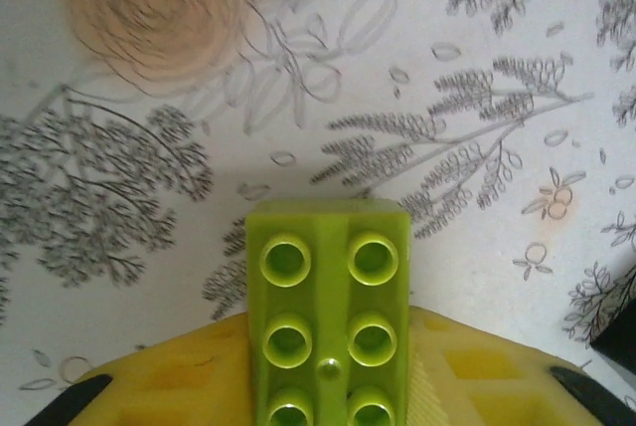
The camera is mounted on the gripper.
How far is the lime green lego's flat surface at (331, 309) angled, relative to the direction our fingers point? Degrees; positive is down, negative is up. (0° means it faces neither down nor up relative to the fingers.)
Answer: -21
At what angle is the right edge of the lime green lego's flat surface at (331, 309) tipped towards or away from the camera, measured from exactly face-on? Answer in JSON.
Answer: {"direction": "away", "degrees": 3}
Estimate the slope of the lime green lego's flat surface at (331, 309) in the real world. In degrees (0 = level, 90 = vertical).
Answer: 4 degrees
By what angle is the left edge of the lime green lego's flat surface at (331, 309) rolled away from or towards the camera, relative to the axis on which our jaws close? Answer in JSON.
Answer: {"direction": "towards", "degrees": 2}
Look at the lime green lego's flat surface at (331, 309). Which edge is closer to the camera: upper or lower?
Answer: the upper edge
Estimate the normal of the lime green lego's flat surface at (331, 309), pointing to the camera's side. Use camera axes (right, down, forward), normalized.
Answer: (0.02, 0.16, -0.99)
